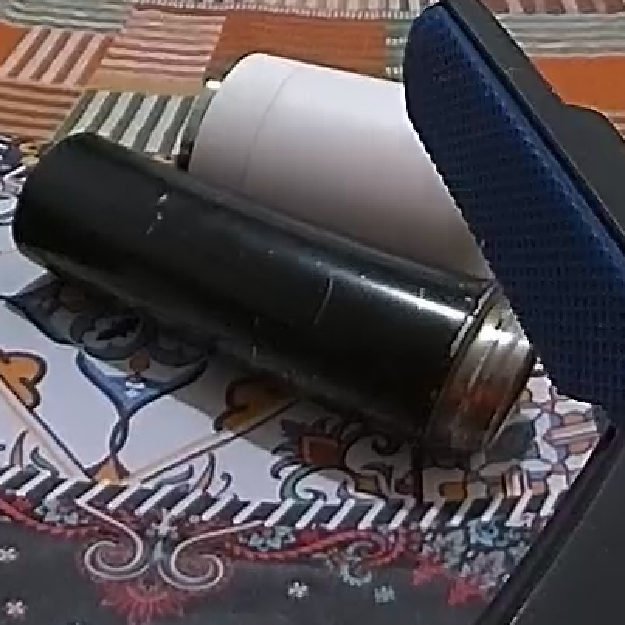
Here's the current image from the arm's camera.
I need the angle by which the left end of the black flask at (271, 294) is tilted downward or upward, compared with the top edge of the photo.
Up by 24 deg.
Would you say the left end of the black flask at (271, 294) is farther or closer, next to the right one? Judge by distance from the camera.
Farther.
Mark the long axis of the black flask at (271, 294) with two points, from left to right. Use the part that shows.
(30, 172) and (519, 394)
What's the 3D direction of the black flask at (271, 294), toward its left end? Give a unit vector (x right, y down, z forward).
x=-0.85, y=-0.42, z=0.32
